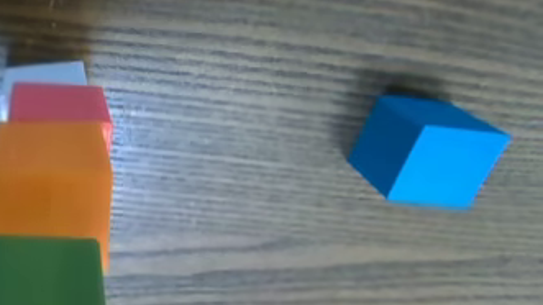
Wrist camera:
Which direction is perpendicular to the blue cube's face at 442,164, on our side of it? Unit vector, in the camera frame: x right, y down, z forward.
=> [0.31, 0.44, -0.84]
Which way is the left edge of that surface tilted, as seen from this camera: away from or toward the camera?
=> toward the camera
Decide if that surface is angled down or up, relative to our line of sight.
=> down
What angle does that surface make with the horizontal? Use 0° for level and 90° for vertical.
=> 2°
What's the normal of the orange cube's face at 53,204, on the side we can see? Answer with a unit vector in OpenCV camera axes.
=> [0.31, 0.41, -0.86]
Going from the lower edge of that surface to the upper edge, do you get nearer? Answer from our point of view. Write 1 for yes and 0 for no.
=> 1
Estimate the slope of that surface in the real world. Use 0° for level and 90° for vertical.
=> 3°
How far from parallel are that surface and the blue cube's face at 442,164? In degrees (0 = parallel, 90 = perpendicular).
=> 2°
